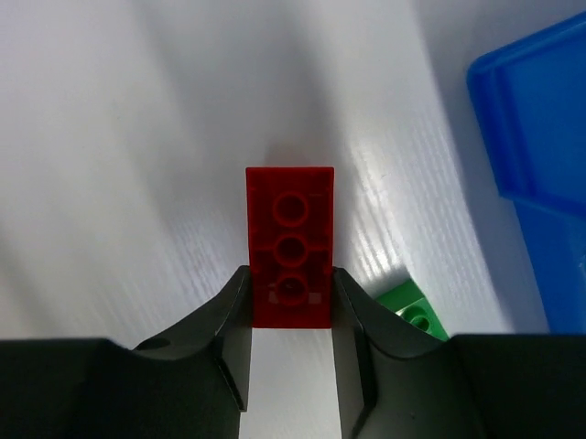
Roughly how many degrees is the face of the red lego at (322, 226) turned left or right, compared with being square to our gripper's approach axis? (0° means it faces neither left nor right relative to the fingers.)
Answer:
Right by 1 degree
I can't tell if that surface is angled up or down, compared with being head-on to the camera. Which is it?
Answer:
Down
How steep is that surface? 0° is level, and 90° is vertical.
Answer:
2 degrees
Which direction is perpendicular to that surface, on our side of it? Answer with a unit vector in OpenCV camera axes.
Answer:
(0.00, 0.19, -0.98)
